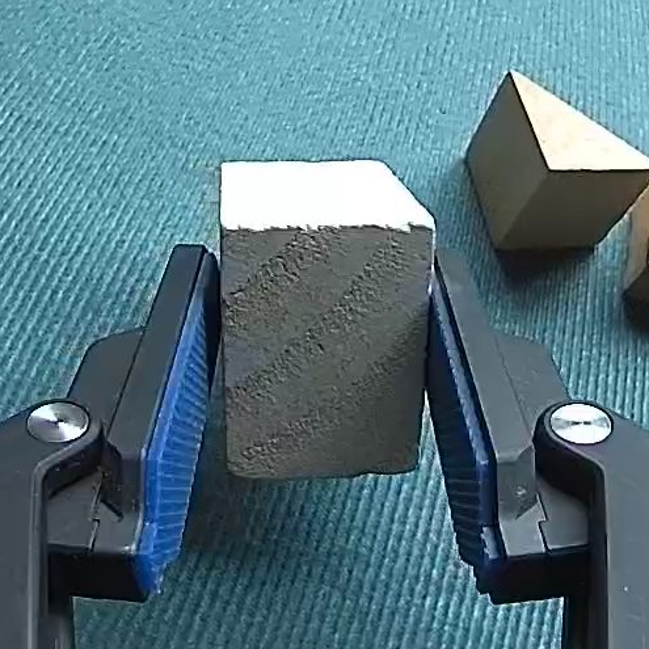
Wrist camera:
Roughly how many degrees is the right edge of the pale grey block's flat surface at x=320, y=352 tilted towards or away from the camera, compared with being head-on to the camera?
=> 4° away
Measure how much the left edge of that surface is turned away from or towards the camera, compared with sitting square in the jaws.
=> 3° towards
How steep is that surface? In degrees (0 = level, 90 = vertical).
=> 49°
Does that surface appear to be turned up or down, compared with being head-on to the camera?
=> down
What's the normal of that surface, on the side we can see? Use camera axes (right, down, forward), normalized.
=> x=0.07, y=0.39, z=-0.92
